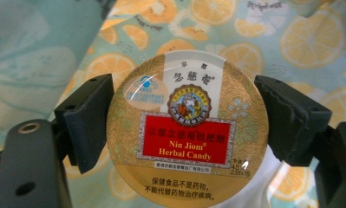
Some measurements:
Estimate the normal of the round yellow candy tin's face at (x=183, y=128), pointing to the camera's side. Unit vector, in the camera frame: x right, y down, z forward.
(-0.03, 0.08, -1.00)
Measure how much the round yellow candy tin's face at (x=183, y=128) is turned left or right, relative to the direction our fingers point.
3 degrees left
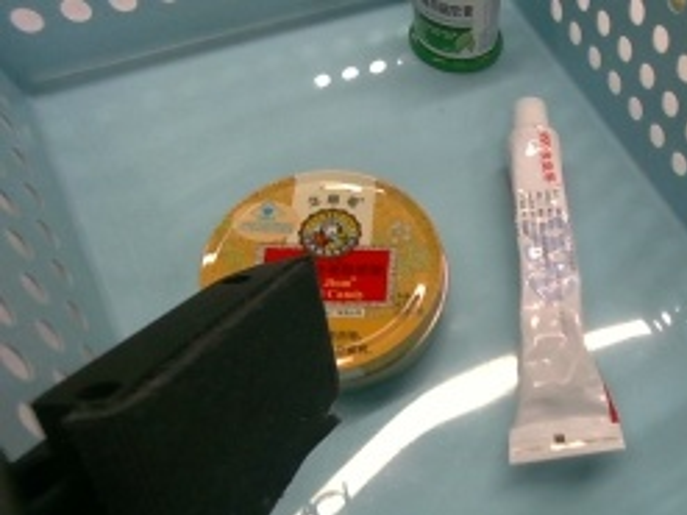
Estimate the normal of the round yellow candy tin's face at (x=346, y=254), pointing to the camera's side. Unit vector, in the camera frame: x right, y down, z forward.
(-0.19, -0.51, -0.84)
